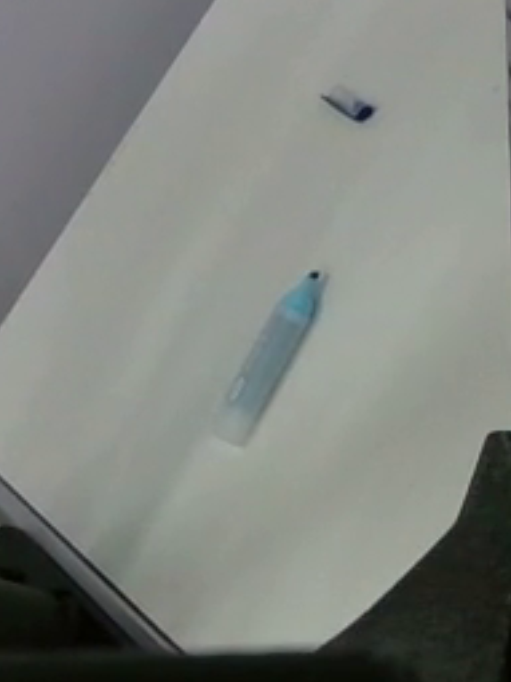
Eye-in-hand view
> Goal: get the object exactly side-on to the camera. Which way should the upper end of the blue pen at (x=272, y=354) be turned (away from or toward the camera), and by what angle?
0 degrees
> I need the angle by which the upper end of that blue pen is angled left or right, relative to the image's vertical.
right by 29 degrees
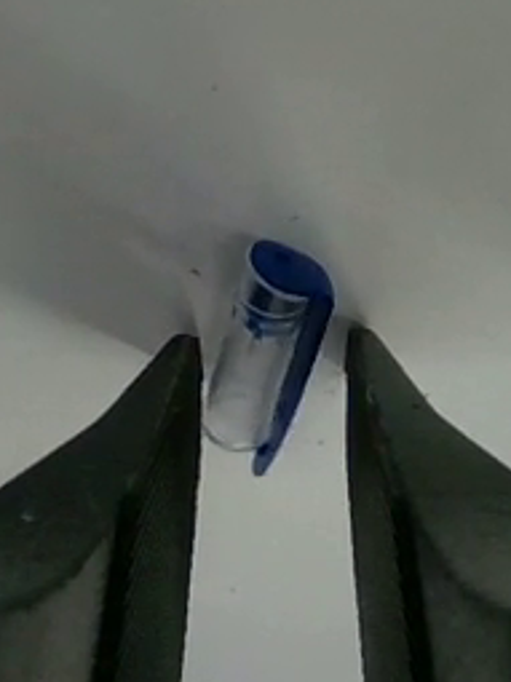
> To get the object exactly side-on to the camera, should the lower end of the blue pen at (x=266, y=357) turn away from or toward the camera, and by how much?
turn it toward the camera by 52 degrees
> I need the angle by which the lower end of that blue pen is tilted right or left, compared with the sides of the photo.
left by 20 degrees
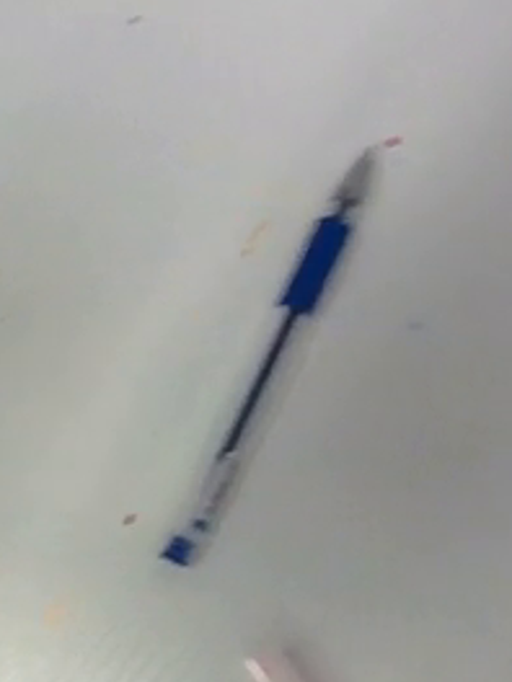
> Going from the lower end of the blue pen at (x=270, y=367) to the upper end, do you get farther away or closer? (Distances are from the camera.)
farther away
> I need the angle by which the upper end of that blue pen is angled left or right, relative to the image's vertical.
right by 24 degrees
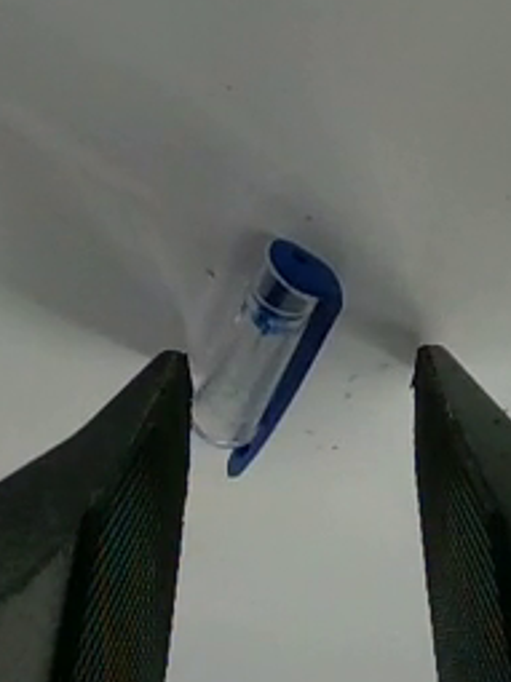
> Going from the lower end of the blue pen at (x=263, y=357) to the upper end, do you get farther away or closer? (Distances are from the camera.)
closer
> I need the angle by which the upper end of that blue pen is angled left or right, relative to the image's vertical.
right by 29 degrees
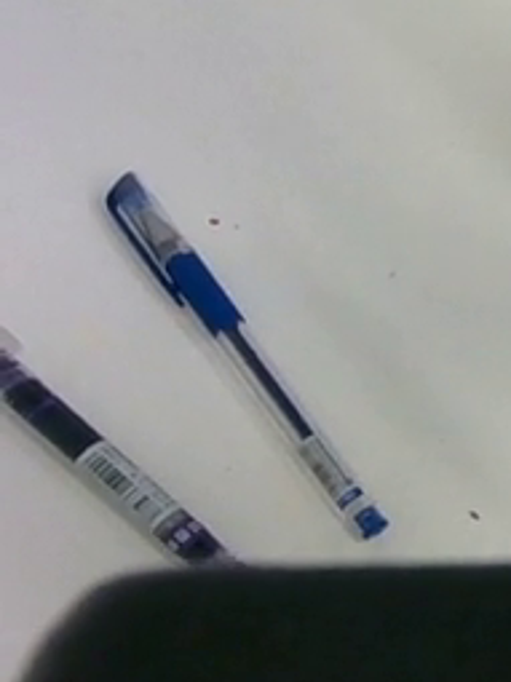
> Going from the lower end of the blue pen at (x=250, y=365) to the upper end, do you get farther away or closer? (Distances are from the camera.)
farther away
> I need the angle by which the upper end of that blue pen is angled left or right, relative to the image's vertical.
left by 36 degrees
